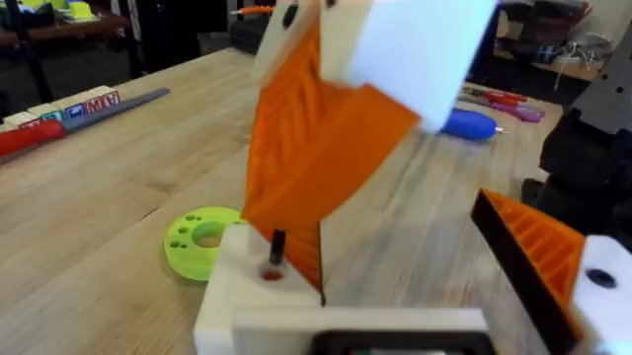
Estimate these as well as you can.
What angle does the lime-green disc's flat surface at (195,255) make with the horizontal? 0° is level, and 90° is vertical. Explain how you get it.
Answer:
Normal (right, down, forward): x=0.09, y=-0.81, z=-0.58
Up: x=0.10, y=-0.81, z=-0.58
Result: 1 degree.
